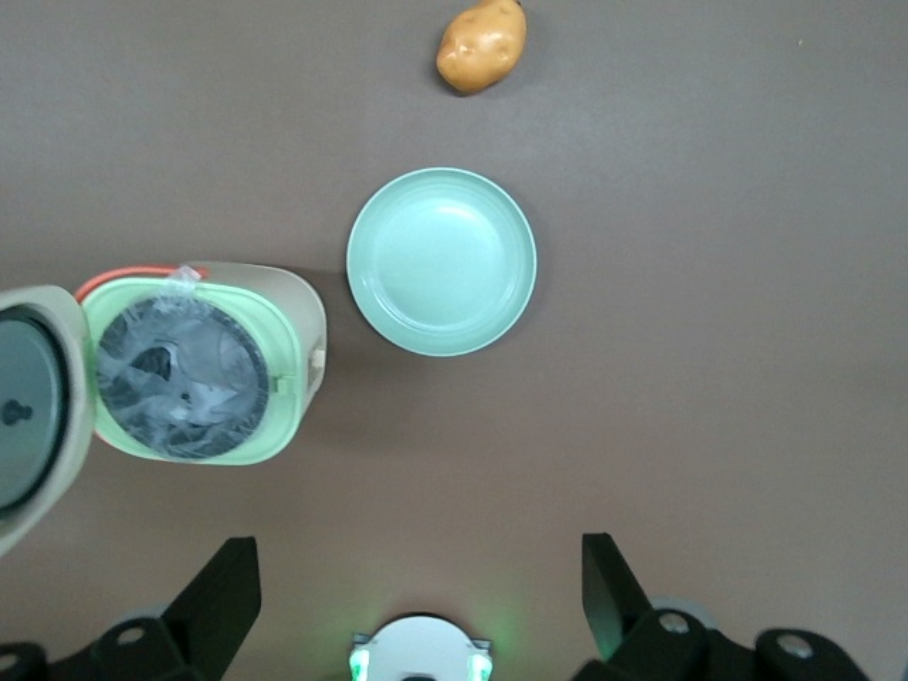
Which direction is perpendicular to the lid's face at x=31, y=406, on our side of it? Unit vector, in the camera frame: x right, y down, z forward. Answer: (1.00, 0.07, 0.05)
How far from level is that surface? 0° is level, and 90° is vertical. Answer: 89°
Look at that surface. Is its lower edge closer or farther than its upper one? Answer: Farther
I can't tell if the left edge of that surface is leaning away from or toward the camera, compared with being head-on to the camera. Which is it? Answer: Toward
